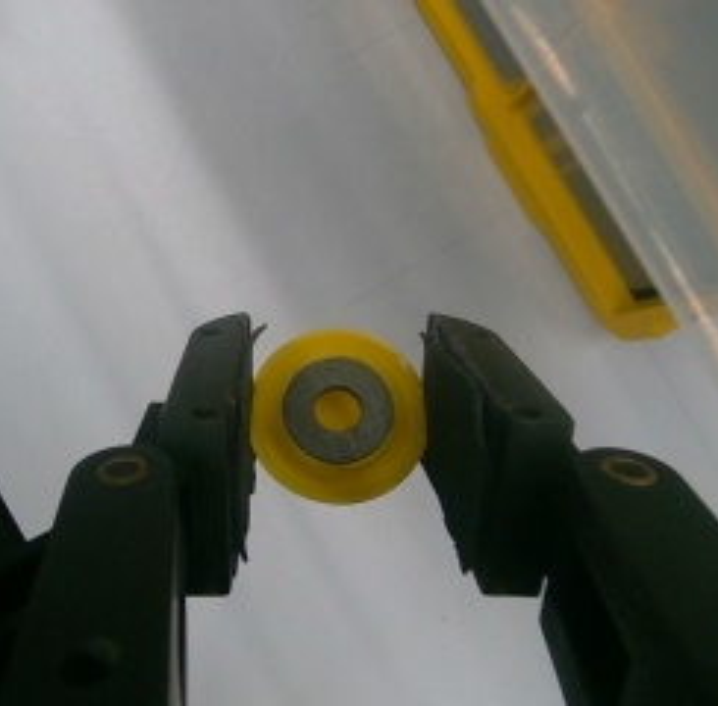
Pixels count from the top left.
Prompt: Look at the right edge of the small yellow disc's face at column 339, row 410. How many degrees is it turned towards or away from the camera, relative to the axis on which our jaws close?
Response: Towards the camera by 7 degrees

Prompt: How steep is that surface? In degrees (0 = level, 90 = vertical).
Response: 8 degrees

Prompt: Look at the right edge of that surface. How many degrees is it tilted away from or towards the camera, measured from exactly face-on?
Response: Towards the camera by 1 degree

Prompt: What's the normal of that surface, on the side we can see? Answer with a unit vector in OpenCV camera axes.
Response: x=0.00, y=-0.01, z=-1.00

